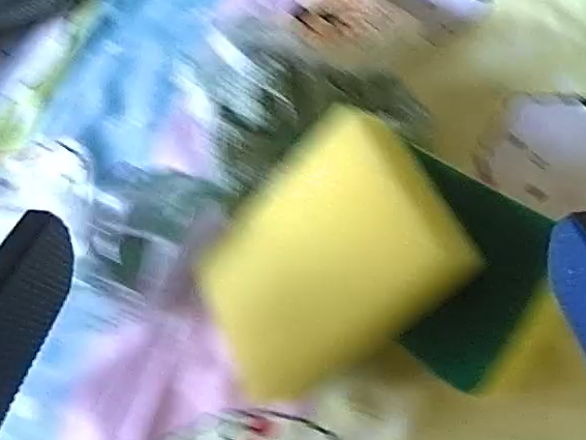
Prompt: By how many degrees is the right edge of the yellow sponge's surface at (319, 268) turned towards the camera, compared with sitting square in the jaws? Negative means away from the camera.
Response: 41

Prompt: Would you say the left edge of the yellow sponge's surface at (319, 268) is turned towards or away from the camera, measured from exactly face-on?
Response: away

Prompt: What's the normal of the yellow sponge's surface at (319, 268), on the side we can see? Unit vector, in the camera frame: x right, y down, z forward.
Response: x=-0.69, y=-0.13, z=-0.72

